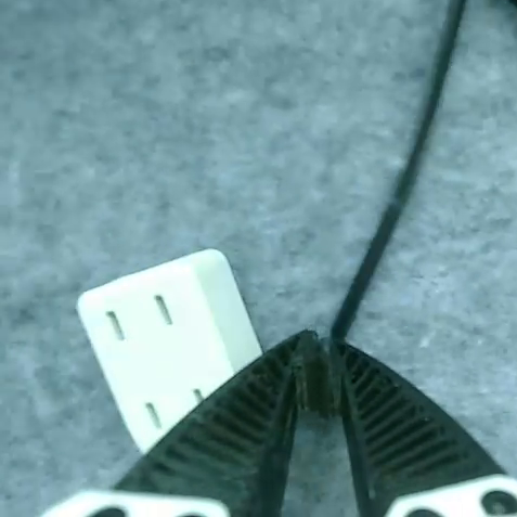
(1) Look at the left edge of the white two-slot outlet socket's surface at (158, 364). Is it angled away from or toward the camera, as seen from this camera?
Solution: Away
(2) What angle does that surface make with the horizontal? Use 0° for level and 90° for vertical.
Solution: 8 deg
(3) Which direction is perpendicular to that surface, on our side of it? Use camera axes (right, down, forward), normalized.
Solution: x=-0.26, y=-0.10, z=-0.96
